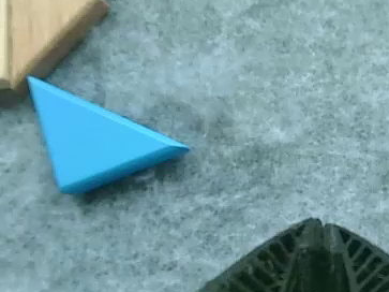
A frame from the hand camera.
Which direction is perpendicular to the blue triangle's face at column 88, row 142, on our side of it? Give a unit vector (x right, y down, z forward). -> (-0.30, -0.17, -0.94)
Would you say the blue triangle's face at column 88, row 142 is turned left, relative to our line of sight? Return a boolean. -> True
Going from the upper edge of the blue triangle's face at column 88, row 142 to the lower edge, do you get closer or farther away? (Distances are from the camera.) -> Closer.
